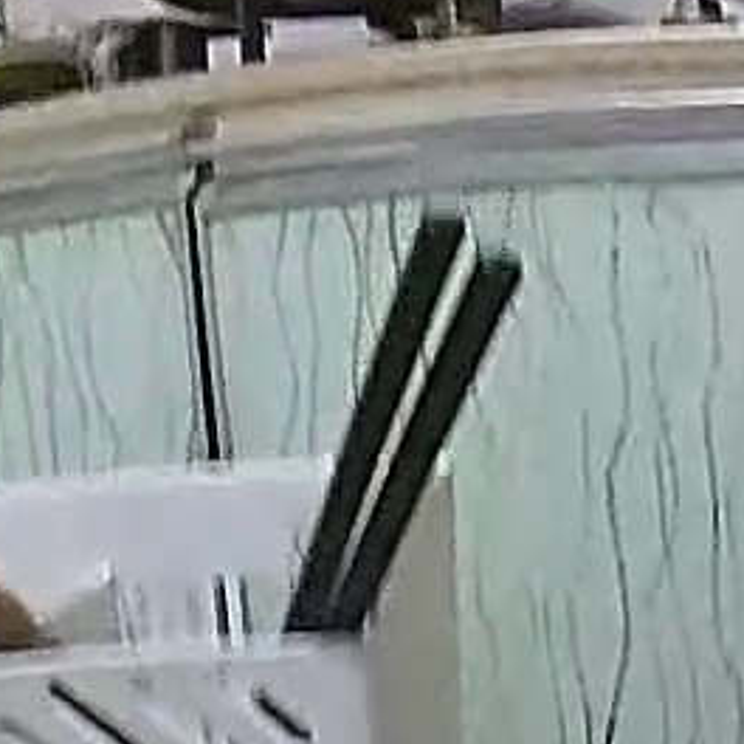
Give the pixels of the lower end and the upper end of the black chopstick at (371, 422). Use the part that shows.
(297, 636) and (447, 211)

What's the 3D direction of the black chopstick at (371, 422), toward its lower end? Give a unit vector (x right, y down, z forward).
[-0.25, 0.77, 0.58]

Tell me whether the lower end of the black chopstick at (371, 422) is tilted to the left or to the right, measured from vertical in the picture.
to the left

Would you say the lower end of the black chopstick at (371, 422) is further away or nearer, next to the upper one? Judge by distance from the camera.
further away

